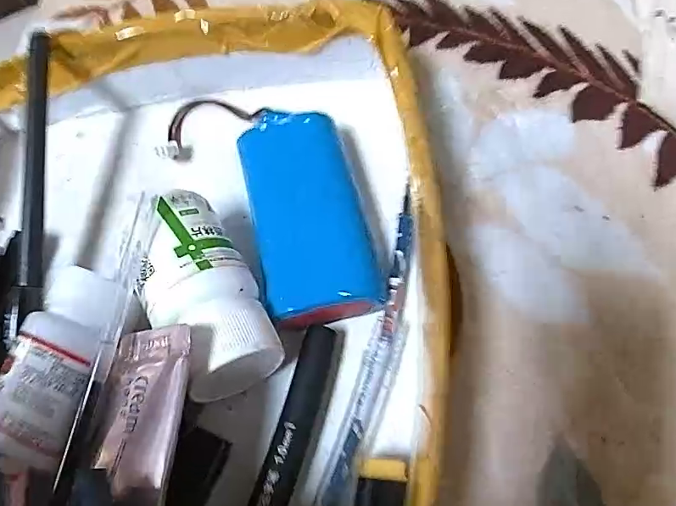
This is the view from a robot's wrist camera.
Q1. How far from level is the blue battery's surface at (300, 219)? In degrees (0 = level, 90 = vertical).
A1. 1°

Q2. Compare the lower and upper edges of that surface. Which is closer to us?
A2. lower

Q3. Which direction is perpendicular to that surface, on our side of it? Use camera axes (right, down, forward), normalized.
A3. (-0.11, -0.42, -0.90)

